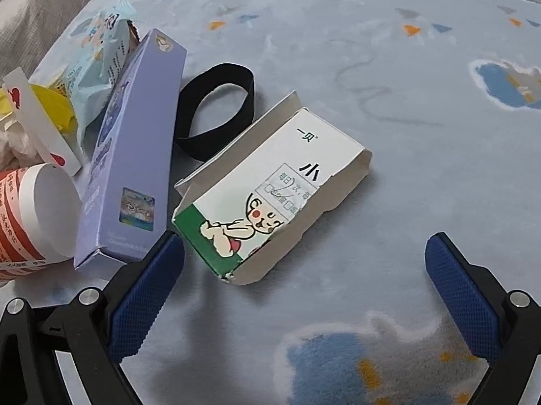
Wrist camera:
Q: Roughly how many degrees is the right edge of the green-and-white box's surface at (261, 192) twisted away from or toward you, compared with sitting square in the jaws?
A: Toward by 5°.
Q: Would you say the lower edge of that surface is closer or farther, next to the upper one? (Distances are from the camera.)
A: Closer.
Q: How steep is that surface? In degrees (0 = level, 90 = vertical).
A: 2°.
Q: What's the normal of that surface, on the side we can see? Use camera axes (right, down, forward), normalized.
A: (-0.19, -0.39, -0.90)
